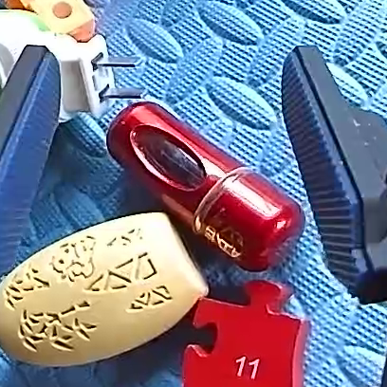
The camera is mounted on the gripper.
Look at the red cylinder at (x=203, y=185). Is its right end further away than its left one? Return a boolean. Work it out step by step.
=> Ends: right (x=288, y=253); left (x=120, y=113)
Axis, left to right (right, down, forward): [0.67, 0.61, -0.43]
Result: false
